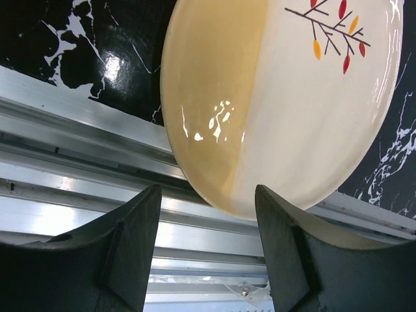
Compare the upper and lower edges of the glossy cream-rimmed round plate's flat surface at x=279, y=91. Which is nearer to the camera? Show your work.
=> Normal (right, down, forward): (0.42, 0.32, -0.85)
Result: Upper
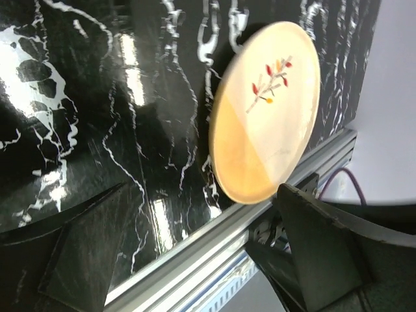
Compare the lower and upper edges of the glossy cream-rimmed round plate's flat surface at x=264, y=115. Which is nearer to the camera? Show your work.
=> Normal (right, down, forward): (0.68, 0.30, -0.67)
Result: Upper
